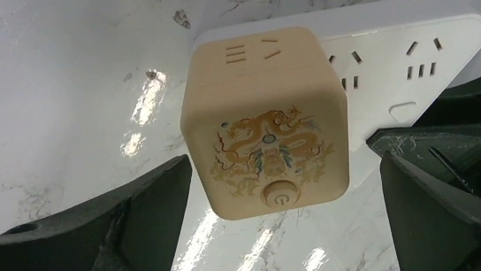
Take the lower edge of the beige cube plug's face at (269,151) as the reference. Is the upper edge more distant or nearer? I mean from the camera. Nearer
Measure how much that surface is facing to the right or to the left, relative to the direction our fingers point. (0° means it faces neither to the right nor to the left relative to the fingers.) 9 deg to the right
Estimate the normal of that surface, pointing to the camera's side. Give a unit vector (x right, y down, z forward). [0.04, 0.55, -0.84]
